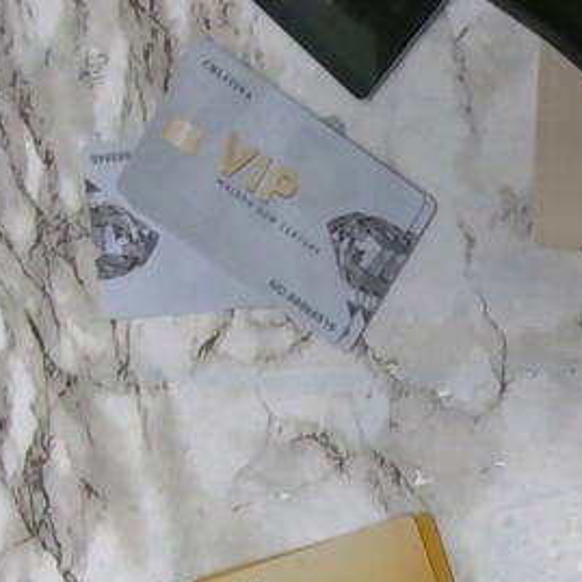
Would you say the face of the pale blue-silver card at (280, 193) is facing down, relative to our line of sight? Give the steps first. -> Normal (right, down, forward): (-0.47, -0.13, -0.87)
Result: Nope
